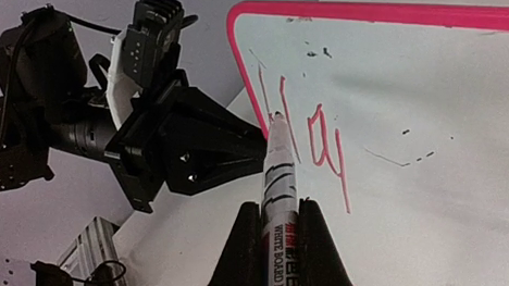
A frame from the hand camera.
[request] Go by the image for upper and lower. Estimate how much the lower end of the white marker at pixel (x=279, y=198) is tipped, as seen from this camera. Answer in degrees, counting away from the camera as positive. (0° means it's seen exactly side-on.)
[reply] -58
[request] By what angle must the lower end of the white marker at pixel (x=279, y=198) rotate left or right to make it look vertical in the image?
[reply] Turn it left by 1°
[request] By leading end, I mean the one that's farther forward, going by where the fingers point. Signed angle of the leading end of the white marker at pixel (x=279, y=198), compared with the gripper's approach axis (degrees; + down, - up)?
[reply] 16
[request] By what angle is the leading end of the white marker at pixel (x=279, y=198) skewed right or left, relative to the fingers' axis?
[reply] Left by 1°
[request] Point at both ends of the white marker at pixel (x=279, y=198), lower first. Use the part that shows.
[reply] (x=280, y=285) and (x=278, y=111)
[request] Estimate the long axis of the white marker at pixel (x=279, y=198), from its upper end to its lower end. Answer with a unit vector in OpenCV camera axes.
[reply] (-0.06, 0.47, -0.88)
